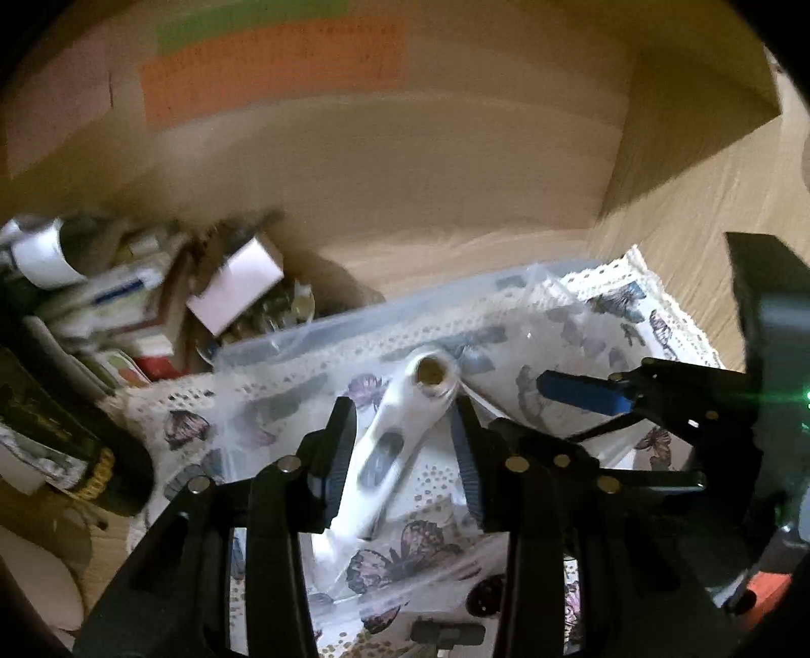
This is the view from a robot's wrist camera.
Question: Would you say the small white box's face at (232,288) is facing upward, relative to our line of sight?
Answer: nope

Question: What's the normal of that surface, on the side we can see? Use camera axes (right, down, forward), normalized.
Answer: [0.41, 0.45, -0.80]

